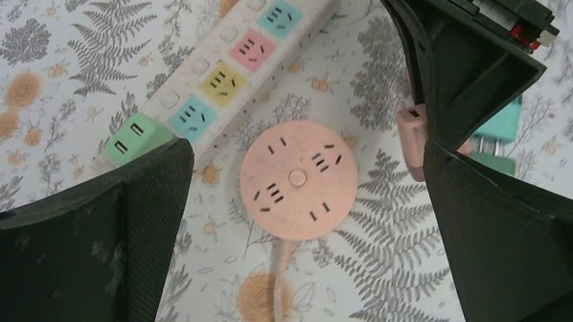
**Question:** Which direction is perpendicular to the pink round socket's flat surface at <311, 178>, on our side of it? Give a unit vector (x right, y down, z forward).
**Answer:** [-0.16, -0.15, -0.98]

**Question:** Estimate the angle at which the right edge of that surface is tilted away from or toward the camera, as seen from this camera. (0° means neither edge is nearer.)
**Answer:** 5° toward

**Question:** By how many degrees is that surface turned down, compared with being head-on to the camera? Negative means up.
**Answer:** -6

